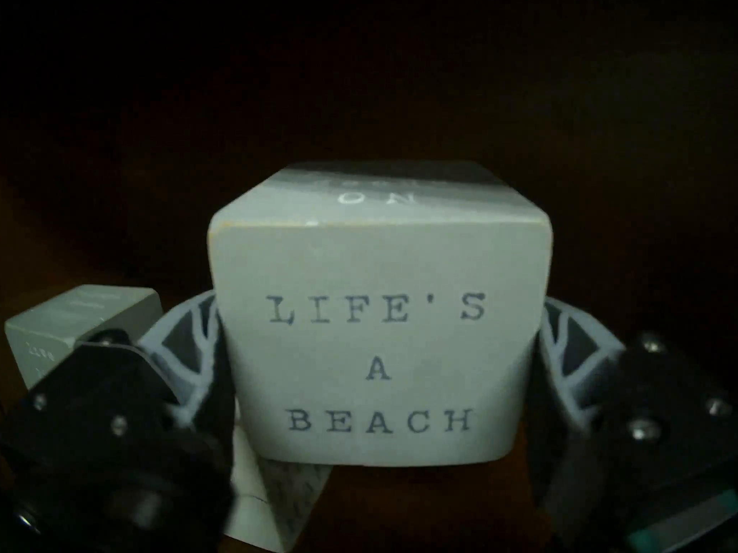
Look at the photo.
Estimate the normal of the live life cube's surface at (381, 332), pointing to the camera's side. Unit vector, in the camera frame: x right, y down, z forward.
[-0.06, 0.41, -0.91]

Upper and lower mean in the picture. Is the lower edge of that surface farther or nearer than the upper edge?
farther

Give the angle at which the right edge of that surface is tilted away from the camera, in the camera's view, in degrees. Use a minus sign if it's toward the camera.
-2

